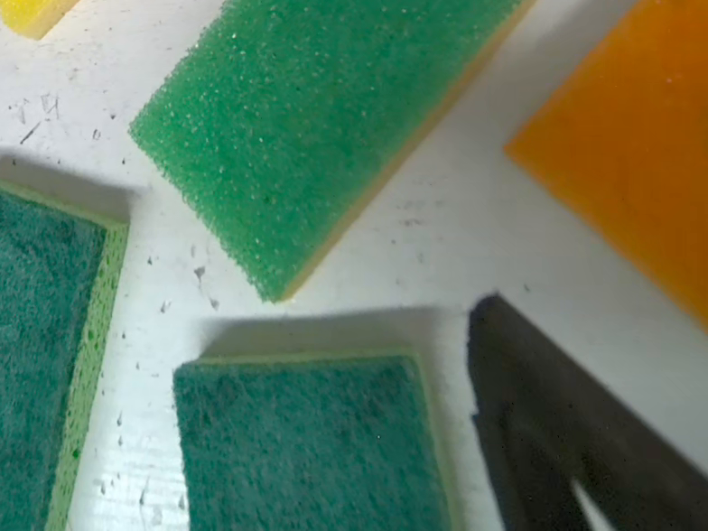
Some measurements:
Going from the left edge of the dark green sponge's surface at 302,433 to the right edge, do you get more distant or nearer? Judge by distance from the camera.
Nearer.
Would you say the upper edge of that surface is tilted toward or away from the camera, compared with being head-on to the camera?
Toward.
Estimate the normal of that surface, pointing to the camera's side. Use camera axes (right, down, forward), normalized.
[-0.18, 0.10, -0.98]
